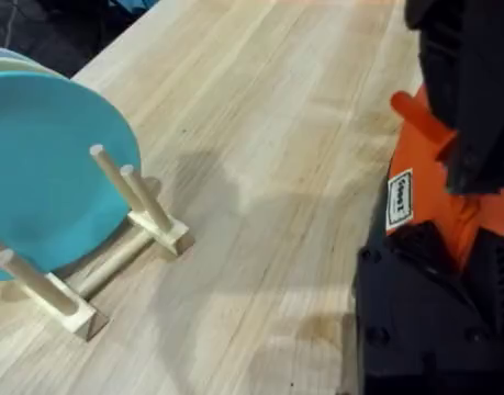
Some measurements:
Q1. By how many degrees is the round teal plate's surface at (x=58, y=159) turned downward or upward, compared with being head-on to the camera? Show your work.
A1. Normal (right, down, forward): [0.64, 0.40, -0.66]
Result: 21 degrees downward

